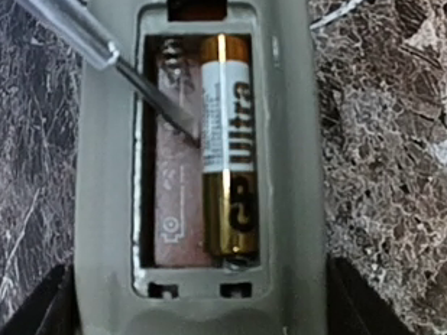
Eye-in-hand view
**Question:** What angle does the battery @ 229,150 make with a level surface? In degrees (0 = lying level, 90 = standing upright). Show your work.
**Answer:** Ends: lower 234,265; upper 222,35
Axis, upper to lower (right, down, forward): (0.05, 0.99, -0.10)
Up: (-0.60, -0.06, -0.79)
Result: 1°

